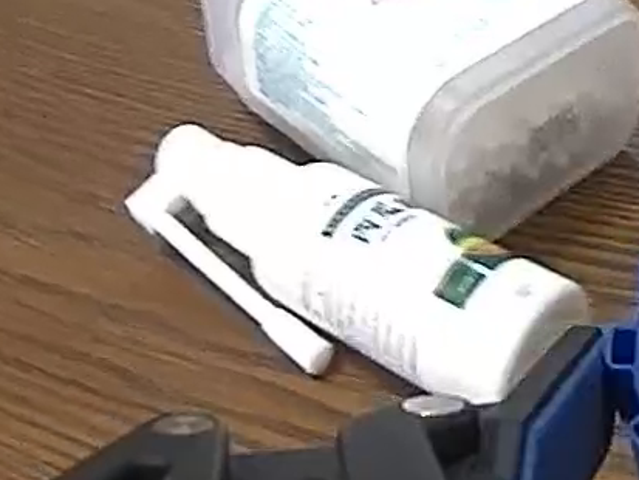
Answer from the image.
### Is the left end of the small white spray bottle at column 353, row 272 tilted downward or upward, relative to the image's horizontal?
upward

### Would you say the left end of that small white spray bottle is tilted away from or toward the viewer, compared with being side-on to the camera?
away from the viewer

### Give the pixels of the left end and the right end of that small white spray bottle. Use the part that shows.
column 141, row 168 and column 570, row 368

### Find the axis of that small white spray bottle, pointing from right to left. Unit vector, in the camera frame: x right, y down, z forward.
[-0.70, -0.31, 0.65]

